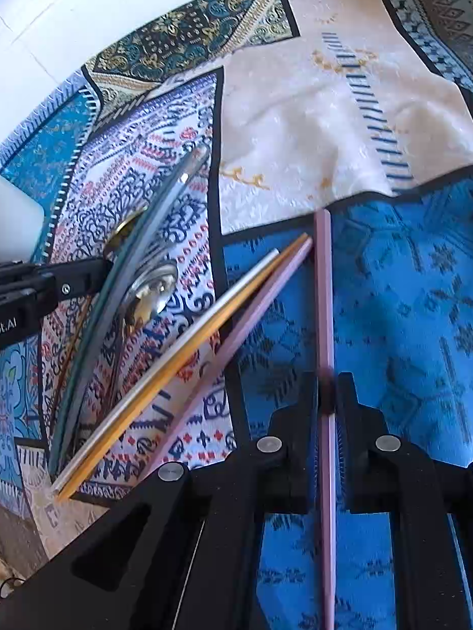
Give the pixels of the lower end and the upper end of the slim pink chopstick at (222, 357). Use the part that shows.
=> (144, 479) and (309, 237)
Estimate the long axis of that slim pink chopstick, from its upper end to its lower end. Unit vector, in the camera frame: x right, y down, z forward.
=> x=-0.58, y=0.81, z=0.07
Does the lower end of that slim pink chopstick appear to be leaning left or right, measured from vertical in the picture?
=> left
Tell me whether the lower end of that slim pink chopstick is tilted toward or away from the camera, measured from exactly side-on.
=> away
